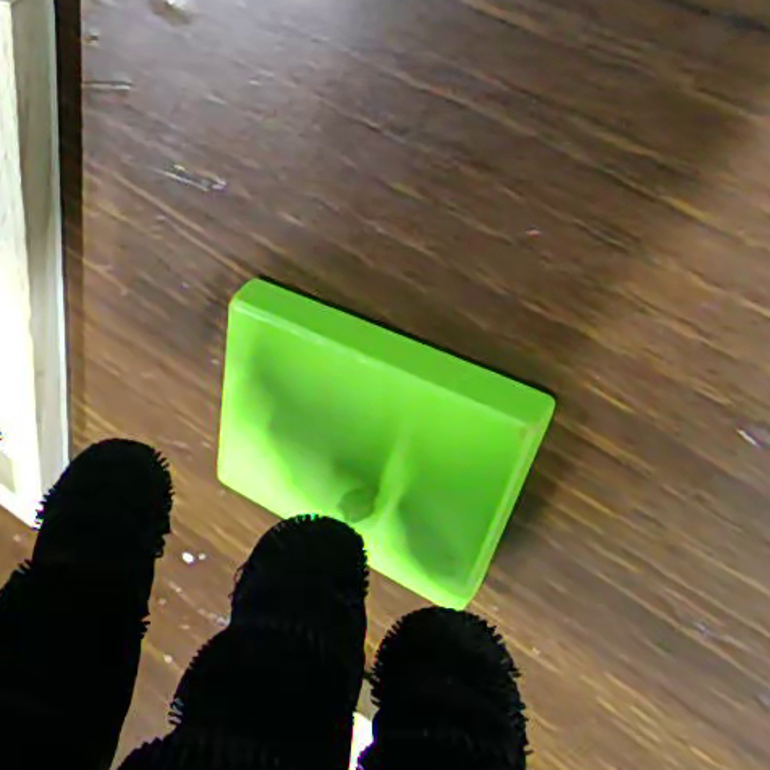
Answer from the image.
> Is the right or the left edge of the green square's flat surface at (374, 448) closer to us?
Right.
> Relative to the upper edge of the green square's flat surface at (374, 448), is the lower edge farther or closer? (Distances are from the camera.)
Farther.
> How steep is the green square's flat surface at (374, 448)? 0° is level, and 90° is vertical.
1 degree.
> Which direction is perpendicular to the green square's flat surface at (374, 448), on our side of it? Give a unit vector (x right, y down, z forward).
x=-0.44, y=0.58, z=-0.69
